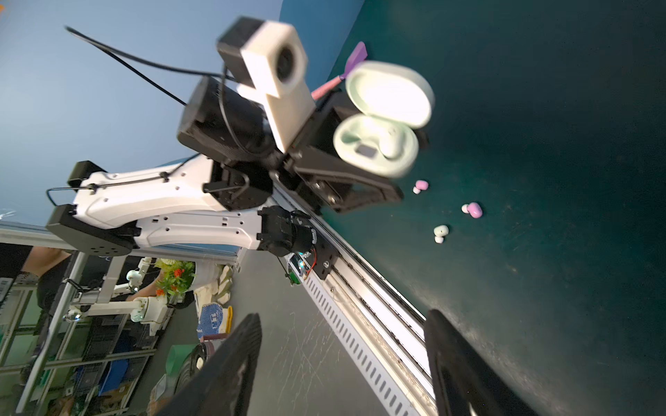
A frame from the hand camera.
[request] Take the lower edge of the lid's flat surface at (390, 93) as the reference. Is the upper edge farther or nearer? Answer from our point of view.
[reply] Nearer.
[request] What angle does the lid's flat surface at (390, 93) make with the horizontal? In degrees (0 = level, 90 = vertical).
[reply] 66°.
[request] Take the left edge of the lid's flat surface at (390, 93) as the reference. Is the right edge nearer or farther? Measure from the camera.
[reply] Nearer.
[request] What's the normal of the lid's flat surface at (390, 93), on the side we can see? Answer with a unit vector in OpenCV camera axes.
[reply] [-0.53, 0.78, -0.33]
